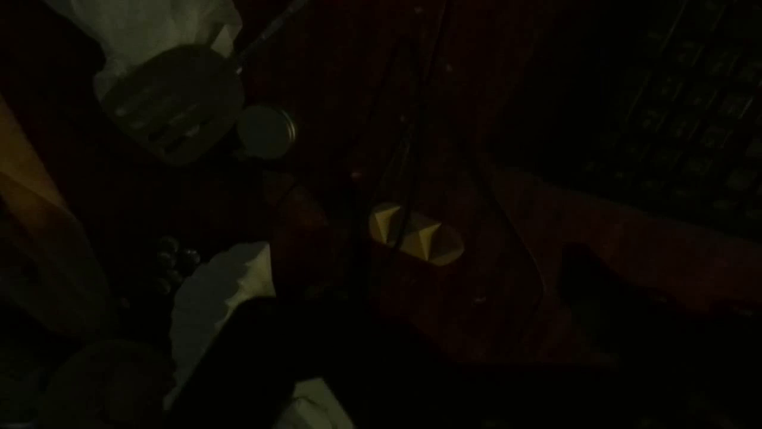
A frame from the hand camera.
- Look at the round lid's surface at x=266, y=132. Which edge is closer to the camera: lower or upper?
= upper
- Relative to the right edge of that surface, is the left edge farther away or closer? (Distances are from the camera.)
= farther away
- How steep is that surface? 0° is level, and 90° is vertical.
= 4 degrees
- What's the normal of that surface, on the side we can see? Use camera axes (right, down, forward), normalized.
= [-0.16, 0.46, -0.88]
